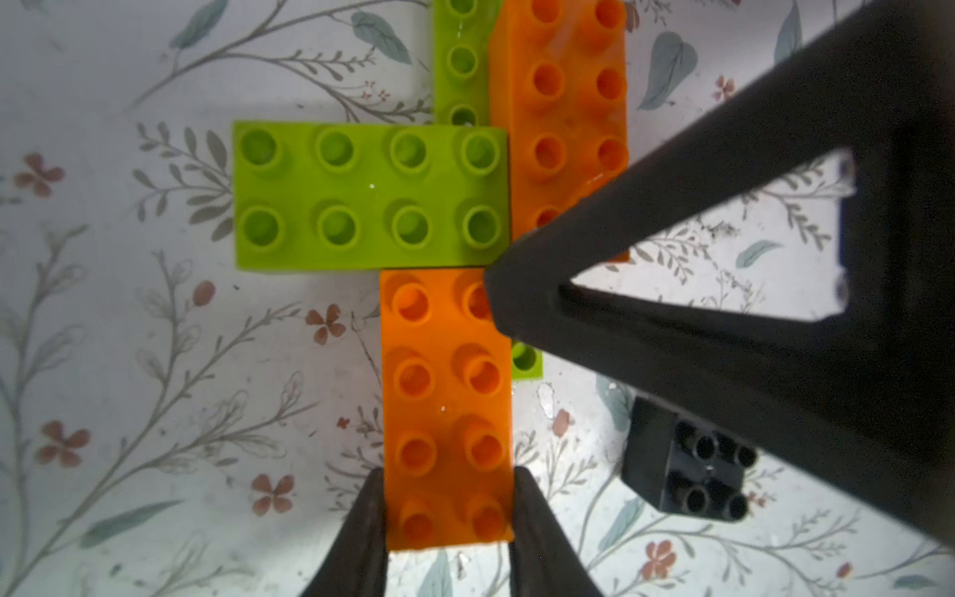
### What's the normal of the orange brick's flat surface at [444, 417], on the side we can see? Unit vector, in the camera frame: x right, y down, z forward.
x=0.19, y=0.00, z=-0.98

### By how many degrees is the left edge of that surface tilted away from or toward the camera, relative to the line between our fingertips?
7 deg toward.

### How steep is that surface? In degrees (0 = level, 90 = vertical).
1 deg.

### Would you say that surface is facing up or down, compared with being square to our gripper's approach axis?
Up.

